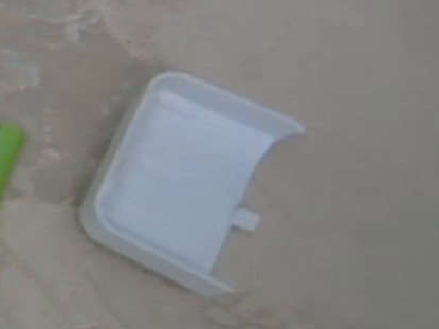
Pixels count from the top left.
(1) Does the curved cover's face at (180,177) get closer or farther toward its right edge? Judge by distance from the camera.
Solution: farther
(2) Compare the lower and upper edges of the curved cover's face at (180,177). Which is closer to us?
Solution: the lower edge
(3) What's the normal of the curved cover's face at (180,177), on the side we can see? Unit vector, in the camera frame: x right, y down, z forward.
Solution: [0.66, -0.29, -0.70]
